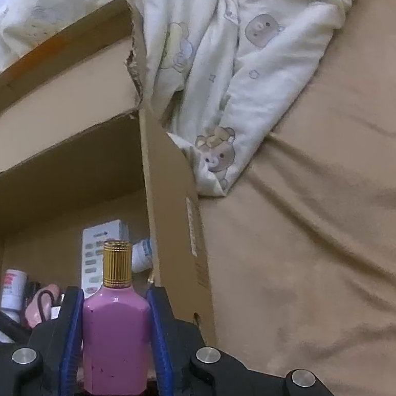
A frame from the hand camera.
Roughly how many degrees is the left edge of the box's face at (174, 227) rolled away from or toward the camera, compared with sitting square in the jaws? toward by 55°
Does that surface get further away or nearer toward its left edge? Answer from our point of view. nearer
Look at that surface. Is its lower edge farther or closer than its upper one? closer
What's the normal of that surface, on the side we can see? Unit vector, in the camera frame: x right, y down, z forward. [0.92, -0.29, -0.26]
